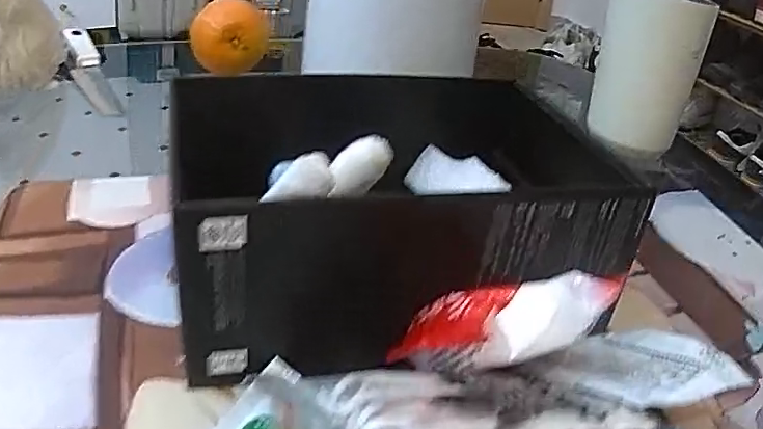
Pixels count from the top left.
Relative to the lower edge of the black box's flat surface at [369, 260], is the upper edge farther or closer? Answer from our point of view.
closer
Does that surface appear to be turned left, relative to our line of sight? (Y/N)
N
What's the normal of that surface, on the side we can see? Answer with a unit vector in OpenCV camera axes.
(0.30, 0.50, -0.81)
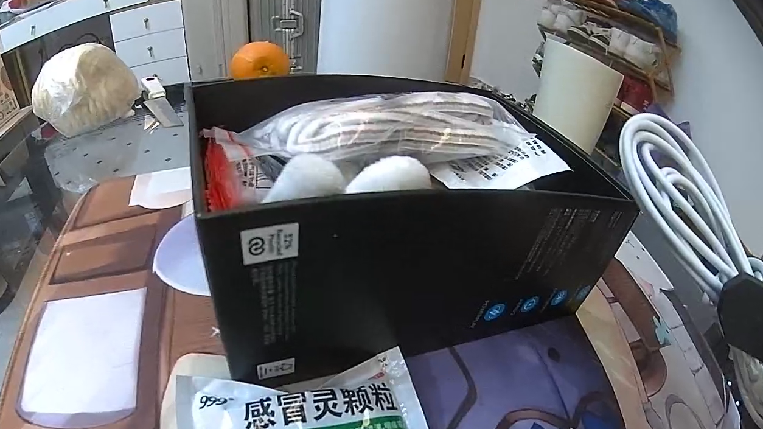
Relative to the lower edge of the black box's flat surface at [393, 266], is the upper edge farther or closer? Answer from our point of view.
closer
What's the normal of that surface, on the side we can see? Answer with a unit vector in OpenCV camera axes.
(0.42, 0.55, -0.73)
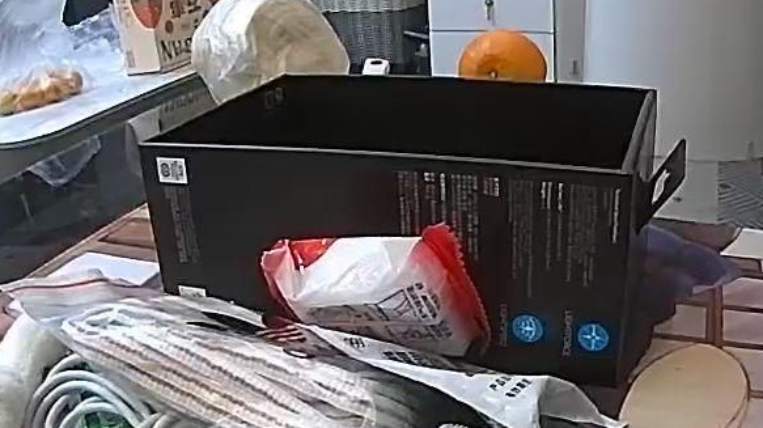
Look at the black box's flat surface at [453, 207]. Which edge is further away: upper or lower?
lower
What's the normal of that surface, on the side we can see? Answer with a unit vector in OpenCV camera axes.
(-0.36, 0.35, -0.86)
